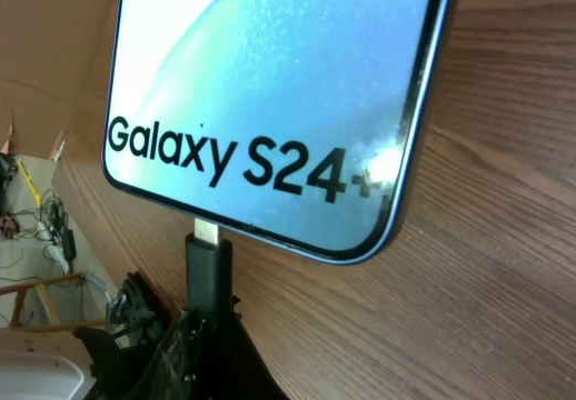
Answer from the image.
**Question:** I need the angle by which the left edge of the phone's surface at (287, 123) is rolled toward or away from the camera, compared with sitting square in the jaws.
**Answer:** 32 degrees away

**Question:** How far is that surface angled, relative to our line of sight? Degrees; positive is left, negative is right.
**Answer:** 22

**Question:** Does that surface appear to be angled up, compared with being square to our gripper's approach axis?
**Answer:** yes

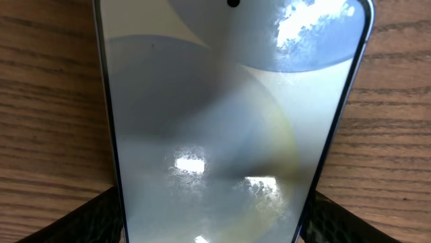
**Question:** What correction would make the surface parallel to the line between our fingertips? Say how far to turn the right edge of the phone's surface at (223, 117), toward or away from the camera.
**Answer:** turn it 2 degrees away from the camera

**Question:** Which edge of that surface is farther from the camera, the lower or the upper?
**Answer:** lower

